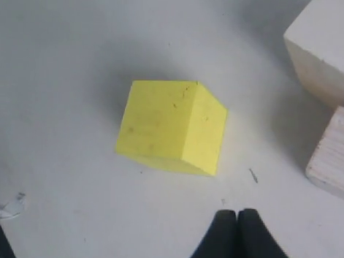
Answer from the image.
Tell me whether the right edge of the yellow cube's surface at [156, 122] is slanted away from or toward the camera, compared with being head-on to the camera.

toward the camera

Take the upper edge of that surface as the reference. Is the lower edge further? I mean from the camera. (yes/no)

no

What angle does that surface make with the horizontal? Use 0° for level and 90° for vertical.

1 degree

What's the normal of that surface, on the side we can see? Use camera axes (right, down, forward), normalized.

[-0.49, -0.33, -0.81]

